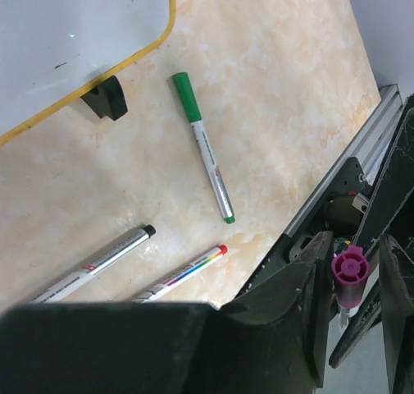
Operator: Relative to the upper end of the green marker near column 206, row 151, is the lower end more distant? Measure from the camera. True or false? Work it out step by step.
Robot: Ends: lower column 231, row 223; upper column 179, row 73
Axis, upper to lower (right, down, forward): [0.31, 0.92, 0.25]
Result: true
